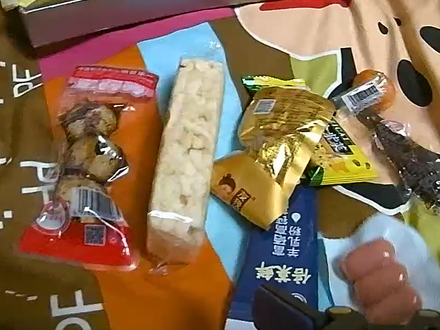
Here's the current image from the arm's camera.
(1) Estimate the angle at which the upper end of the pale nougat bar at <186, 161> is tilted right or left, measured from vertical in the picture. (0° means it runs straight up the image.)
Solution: 10 deg right
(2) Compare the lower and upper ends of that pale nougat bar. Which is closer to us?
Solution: Lower
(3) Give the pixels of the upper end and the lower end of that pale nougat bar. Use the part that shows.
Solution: <203, 58> and <167, 264>
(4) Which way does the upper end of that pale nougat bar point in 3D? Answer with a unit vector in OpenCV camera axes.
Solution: x=0.09, y=-0.80, z=0.59
